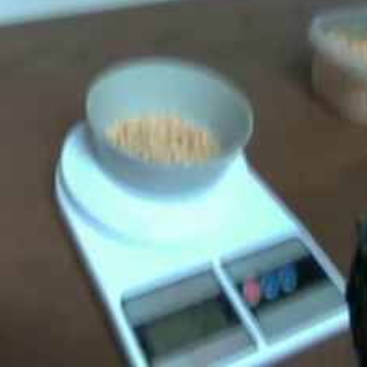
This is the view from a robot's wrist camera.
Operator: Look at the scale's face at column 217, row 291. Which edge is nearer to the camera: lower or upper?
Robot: The lower edge
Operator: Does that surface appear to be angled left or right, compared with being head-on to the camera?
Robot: Right
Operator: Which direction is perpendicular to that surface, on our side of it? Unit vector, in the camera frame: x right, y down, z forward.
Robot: [0.21, -0.64, -0.74]
